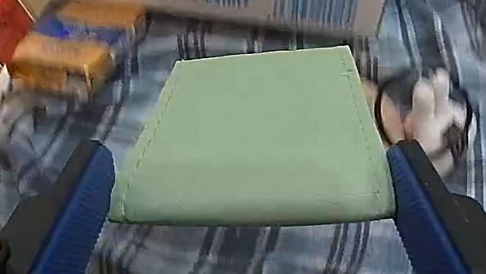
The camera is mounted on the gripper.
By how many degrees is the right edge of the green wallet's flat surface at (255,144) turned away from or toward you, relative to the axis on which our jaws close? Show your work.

Normal (right, down, forward): x=-0.12, y=-0.77, z=-0.63
Line between the fingertips: x=1.00, y=0.00, z=-0.01
Result: 7° toward

